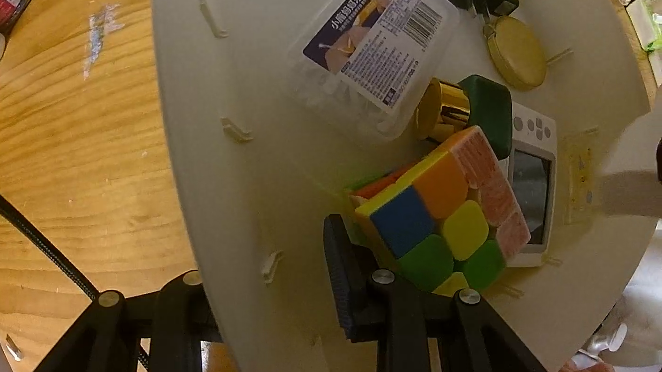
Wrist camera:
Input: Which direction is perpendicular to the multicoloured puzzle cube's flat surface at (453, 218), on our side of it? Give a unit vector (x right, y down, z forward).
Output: x=0.14, y=-0.02, z=-0.99
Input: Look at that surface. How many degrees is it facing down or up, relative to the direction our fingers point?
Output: Up by 24 degrees.
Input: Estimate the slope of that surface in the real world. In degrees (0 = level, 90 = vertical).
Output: 1 degree.
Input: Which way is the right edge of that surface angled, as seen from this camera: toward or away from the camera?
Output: Away.
